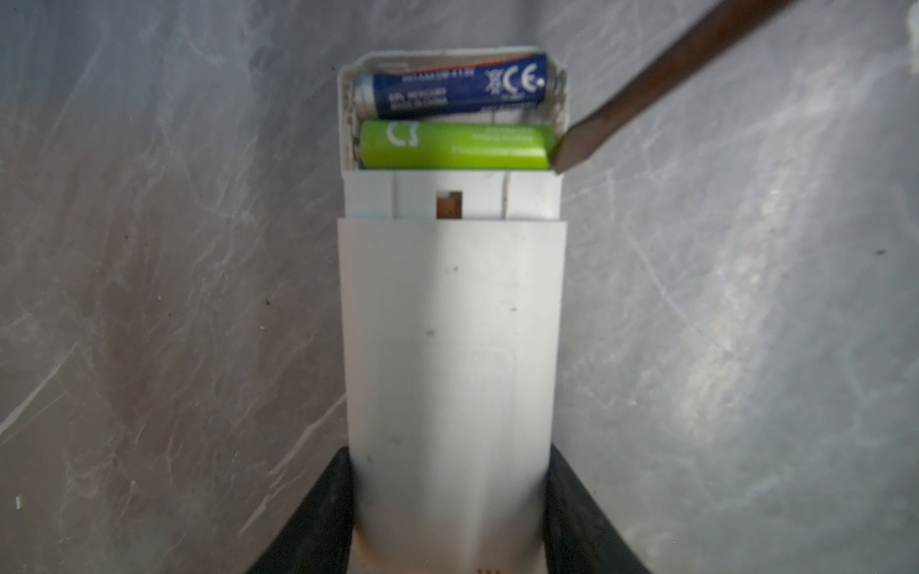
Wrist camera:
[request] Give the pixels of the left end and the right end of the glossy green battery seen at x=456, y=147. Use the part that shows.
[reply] x=358, y=148 and x=555, y=146
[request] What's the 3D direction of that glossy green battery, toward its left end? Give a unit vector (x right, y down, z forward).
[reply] (-1.00, -0.01, 0.01)
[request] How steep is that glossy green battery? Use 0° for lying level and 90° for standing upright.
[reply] 13°.
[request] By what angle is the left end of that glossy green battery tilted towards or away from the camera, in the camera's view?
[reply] Away from the camera by 1°.
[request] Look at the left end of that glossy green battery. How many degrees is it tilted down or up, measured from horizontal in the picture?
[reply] Down by 1°.
